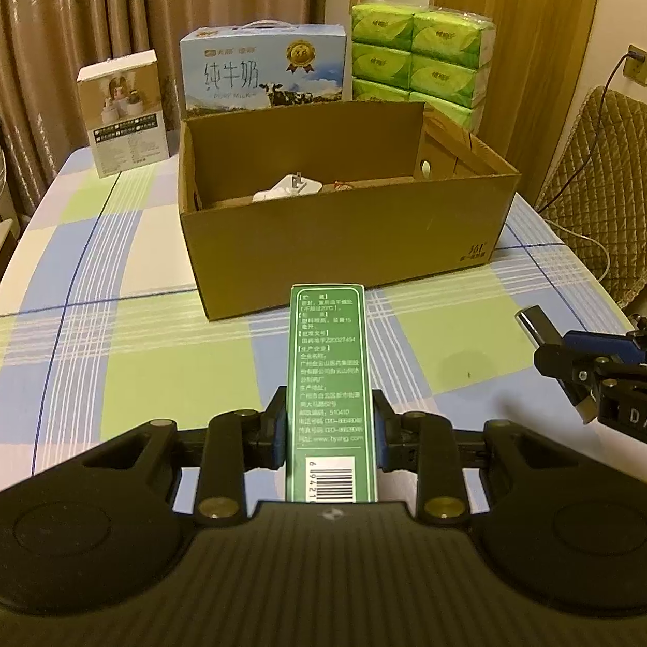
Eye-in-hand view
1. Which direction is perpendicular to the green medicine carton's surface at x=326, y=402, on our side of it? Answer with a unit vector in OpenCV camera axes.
x=-0.01, y=-0.53, z=-0.85
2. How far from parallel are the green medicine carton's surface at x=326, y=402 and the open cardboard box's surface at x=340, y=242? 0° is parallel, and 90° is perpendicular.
85°.
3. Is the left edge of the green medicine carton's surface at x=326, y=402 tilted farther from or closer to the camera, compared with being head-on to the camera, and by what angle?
0°.
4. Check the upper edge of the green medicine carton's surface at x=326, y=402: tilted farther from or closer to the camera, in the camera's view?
Farther.
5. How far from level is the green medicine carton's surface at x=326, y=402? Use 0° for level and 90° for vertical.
7°.
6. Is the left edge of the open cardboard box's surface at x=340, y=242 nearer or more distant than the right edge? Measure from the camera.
Nearer.
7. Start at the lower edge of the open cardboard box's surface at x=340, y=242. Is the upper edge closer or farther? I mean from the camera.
Closer.
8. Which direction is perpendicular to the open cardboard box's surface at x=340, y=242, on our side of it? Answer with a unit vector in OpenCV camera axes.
x=0.30, y=0.76, z=-0.58
